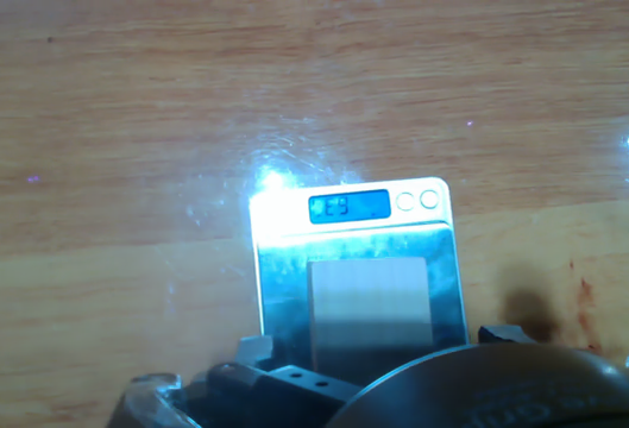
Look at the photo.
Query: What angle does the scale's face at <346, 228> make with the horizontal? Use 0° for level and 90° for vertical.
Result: 3 degrees.
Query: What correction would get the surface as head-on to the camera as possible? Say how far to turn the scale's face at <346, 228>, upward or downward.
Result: Turn it down by 7 degrees.
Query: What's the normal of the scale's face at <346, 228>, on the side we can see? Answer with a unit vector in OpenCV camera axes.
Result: x=0.03, y=-0.16, z=-0.99
